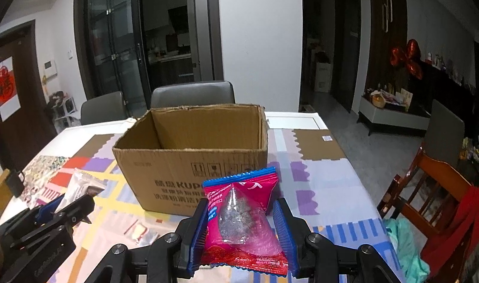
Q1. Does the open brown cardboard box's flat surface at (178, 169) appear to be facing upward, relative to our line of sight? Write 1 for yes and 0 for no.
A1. 0

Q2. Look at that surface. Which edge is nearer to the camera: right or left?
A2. the right edge

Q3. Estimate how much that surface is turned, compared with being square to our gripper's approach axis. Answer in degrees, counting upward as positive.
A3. -22

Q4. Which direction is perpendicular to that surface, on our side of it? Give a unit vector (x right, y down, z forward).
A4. (-0.08, 0.55, -0.83)

